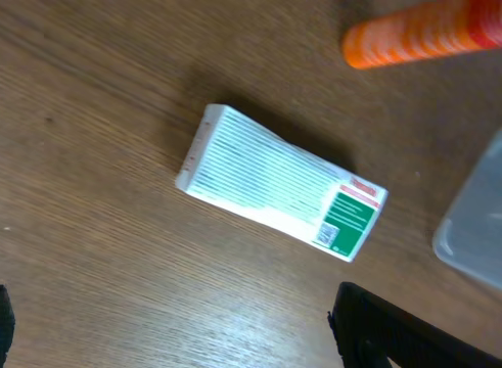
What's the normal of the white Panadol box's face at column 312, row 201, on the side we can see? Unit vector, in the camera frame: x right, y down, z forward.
(0.43, 0.23, -0.87)
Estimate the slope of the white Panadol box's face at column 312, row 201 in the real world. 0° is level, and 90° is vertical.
2°
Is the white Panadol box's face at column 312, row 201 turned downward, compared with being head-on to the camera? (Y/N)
Y
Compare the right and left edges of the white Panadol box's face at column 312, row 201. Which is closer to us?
left
